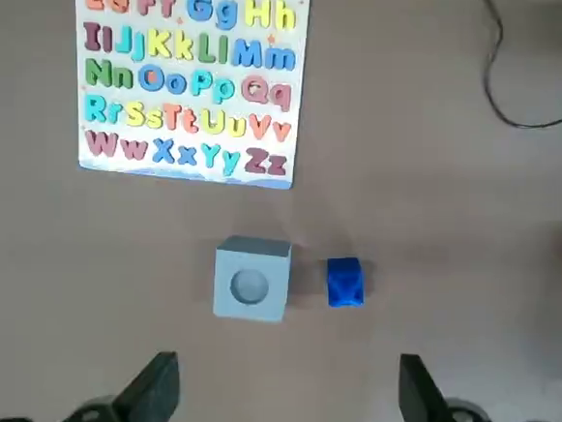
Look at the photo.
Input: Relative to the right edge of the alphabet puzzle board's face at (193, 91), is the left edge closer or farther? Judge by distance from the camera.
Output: Farther.
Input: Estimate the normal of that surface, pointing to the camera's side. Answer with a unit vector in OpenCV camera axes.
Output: [-0.11, 0.15, -0.98]
